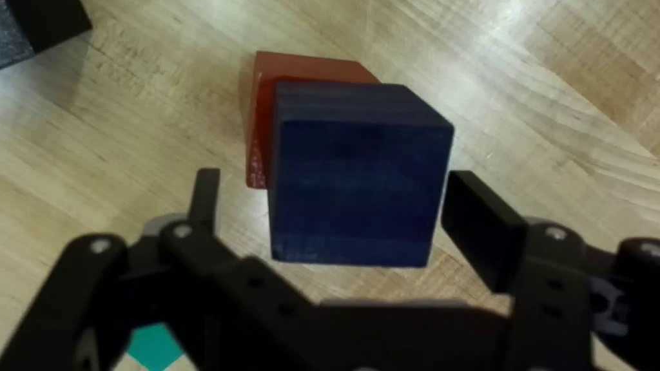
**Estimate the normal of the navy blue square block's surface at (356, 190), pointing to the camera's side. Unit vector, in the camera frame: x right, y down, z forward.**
[0.12, 0.42, -0.90]

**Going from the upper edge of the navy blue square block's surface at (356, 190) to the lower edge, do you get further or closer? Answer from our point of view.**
Further.

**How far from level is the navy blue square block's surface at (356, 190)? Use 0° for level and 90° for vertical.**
2 deg.

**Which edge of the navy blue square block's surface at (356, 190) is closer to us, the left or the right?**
Left.

